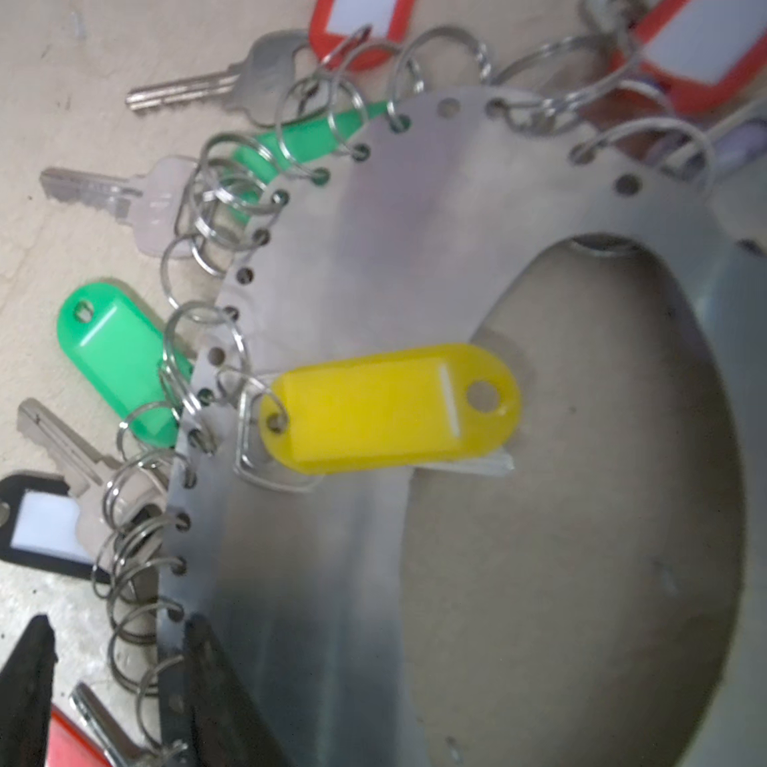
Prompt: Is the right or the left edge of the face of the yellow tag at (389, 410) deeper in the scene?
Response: Right.

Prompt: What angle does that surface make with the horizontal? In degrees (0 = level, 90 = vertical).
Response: 3 degrees.

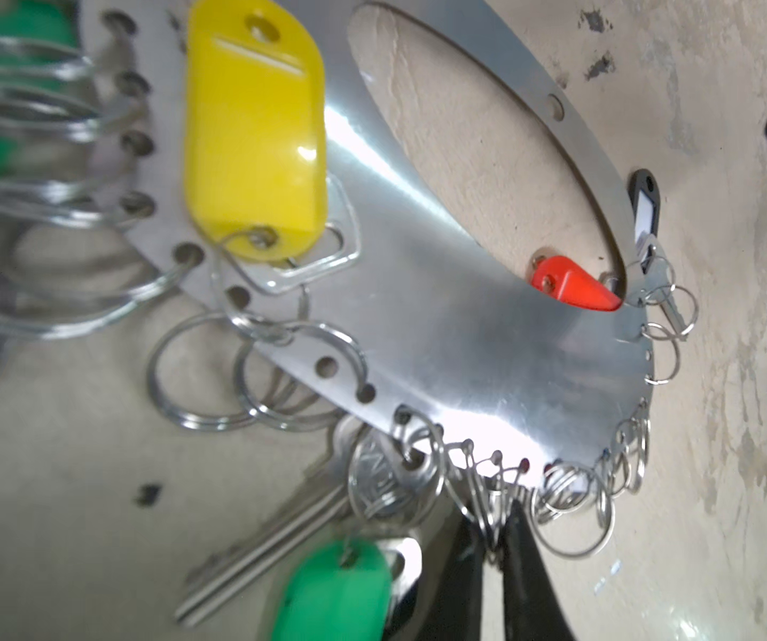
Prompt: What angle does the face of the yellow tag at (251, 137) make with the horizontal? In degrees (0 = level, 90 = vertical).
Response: 4 degrees.

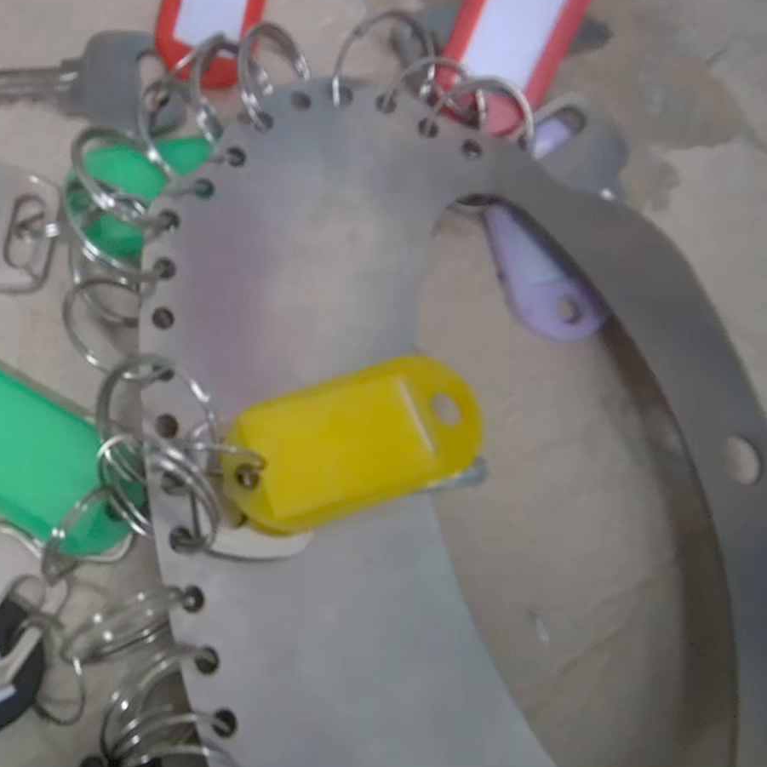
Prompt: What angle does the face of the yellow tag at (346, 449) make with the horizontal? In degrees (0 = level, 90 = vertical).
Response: 3 degrees.

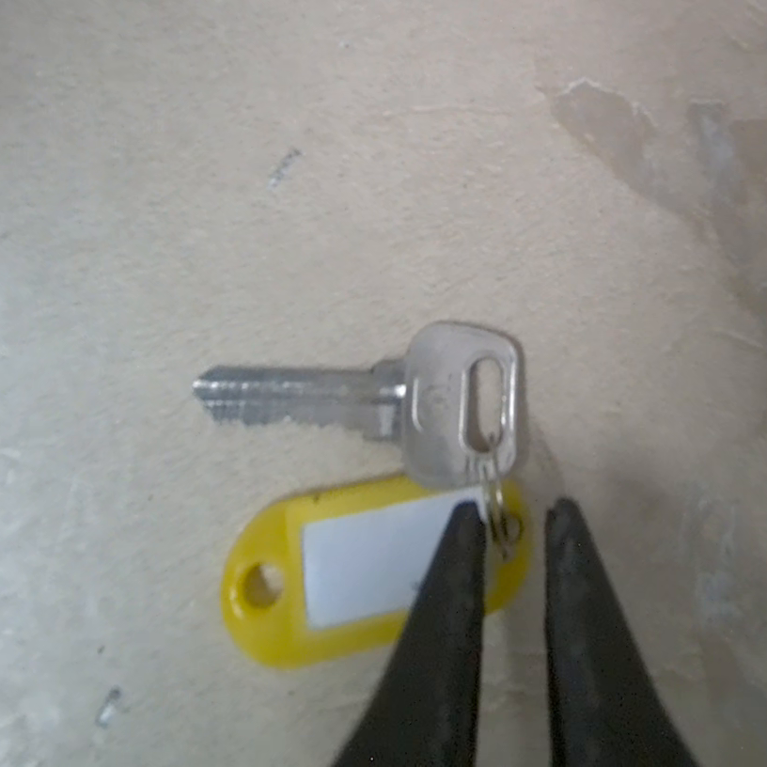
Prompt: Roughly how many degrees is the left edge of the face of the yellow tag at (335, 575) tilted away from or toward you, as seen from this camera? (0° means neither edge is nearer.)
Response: 0 degrees.

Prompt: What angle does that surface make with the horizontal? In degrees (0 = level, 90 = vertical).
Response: 2 degrees.

